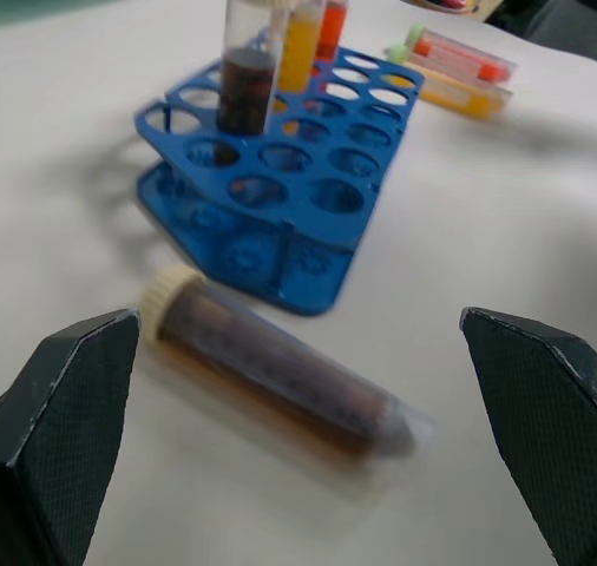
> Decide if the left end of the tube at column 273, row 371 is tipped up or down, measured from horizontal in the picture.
Up.
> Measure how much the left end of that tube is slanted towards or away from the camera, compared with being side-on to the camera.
11 degrees away.
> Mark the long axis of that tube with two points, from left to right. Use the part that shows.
column 145, row 292 and column 411, row 454
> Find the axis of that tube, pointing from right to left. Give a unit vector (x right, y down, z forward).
[-0.86, -0.47, 0.21]
